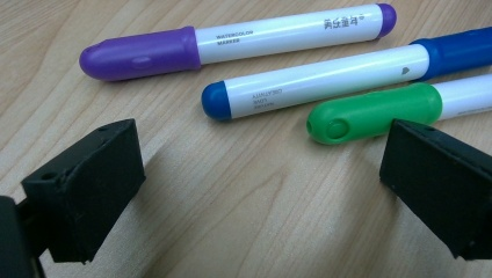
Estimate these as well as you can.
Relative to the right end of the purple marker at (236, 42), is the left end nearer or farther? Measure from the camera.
Nearer

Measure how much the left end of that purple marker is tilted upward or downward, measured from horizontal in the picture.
9° downward

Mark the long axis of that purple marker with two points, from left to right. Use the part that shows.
(81, 67) and (396, 17)

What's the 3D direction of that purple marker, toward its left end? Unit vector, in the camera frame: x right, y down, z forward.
(-0.98, 0.19, -0.08)

